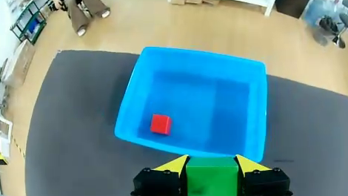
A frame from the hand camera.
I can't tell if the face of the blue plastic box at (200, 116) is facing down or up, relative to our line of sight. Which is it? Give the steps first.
Normal (right, down, forward): [-0.17, -0.36, -0.92]
Result: up

